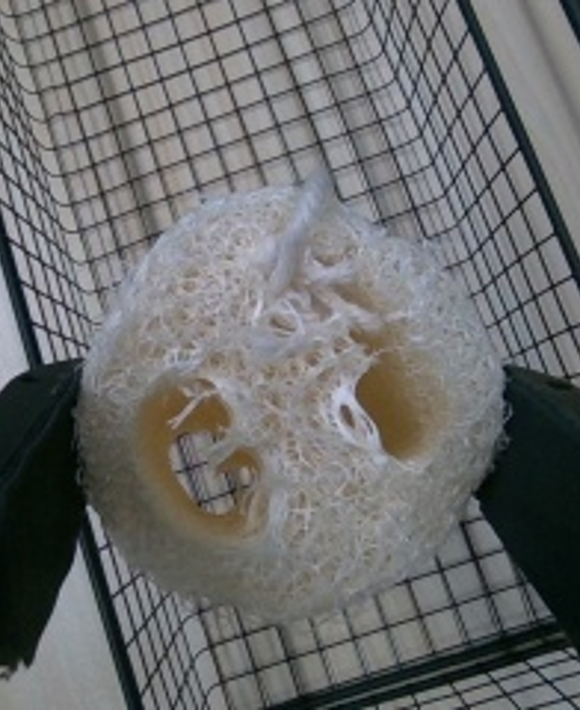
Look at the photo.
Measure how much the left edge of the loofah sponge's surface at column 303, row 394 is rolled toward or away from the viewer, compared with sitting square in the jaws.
5° toward the viewer

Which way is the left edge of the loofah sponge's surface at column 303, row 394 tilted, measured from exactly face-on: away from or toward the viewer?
toward the viewer

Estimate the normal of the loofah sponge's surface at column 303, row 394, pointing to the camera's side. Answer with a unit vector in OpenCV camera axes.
[0.19, -0.03, -0.98]

